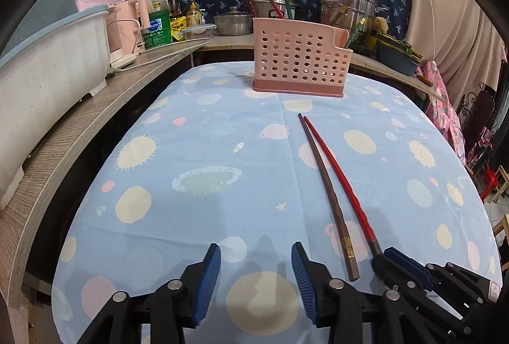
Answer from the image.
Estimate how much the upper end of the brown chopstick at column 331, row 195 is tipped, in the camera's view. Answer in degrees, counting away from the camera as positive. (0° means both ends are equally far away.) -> 39
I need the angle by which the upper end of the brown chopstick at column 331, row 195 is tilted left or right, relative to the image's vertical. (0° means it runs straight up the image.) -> 19° left.
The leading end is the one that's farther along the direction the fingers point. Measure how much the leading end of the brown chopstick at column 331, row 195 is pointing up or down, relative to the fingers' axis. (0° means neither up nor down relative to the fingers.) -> 39° up.
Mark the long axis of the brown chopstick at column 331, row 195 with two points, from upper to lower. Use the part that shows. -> column 298, row 113 and column 355, row 280
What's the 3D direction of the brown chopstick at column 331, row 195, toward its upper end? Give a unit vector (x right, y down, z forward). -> (-0.06, -0.73, 0.68)
